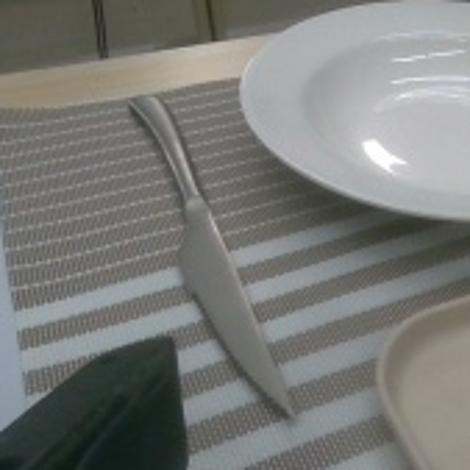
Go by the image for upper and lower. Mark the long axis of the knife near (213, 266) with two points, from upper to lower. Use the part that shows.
(150, 94) and (272, 423)
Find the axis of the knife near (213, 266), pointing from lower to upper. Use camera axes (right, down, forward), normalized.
x=-0.24, y=-0.60, z=0.76
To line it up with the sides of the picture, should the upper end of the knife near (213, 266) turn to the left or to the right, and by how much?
turn it right by 20°
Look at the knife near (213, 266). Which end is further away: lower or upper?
upper
